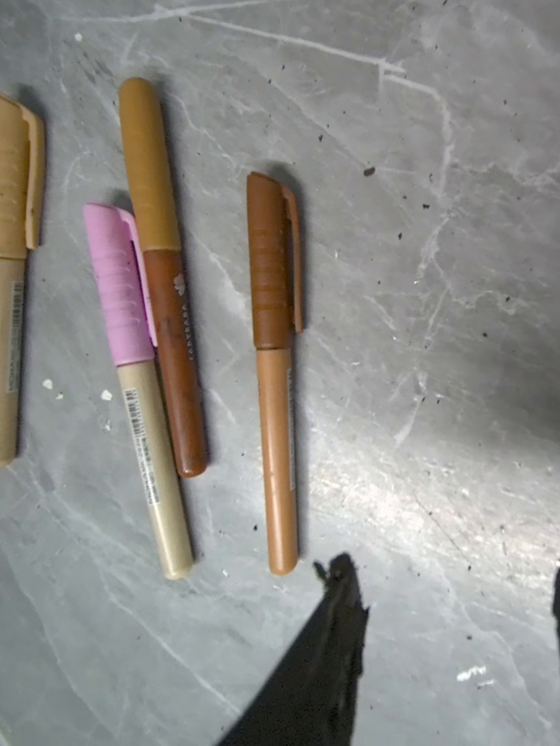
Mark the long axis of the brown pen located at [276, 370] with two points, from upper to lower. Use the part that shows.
[273, 174] and [280, 575]

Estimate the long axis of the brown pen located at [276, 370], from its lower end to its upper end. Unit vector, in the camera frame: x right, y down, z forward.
(-0.03, -0.99, -0.13)

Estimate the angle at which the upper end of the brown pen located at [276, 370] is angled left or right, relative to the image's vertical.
1° left

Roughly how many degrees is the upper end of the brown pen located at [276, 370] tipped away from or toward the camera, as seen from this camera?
8° toward the camera

